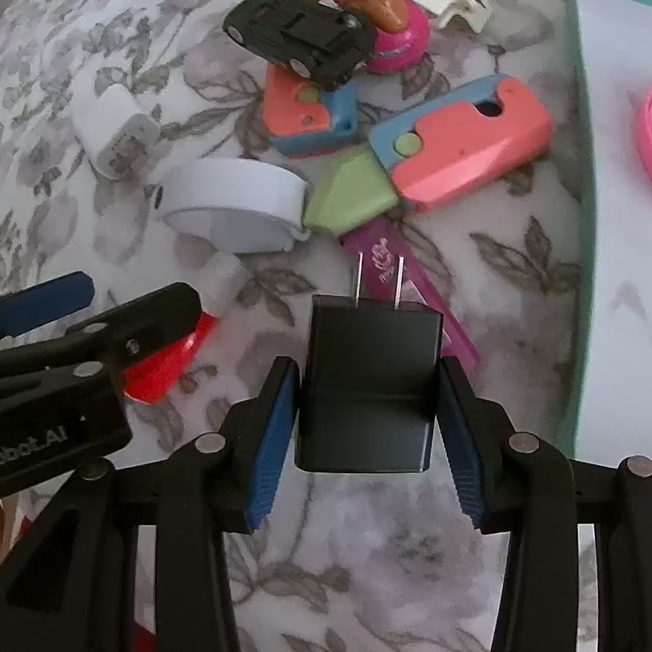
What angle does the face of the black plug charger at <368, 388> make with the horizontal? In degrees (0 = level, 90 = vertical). 22°.
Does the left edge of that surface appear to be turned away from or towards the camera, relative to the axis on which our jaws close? Towards the camera.
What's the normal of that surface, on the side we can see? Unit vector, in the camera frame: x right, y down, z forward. (0.06, 0.05, -1.00)
